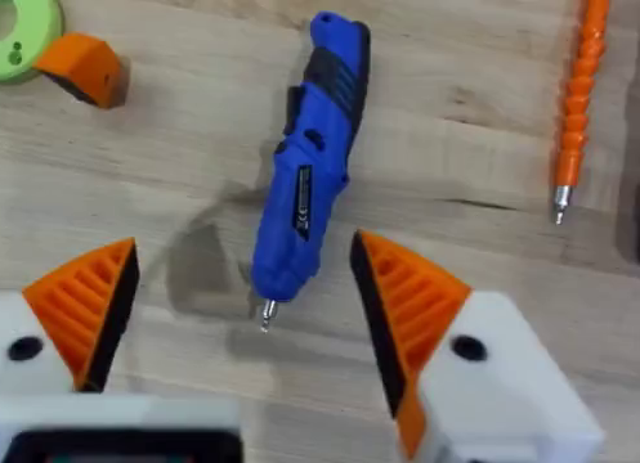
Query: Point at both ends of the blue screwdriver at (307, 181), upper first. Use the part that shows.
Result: (355, 17) and (262, 330)
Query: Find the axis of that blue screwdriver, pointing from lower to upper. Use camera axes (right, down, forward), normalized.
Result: (0.28, -0.96, 0.06)
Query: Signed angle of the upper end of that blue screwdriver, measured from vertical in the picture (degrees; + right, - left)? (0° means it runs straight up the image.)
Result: 17
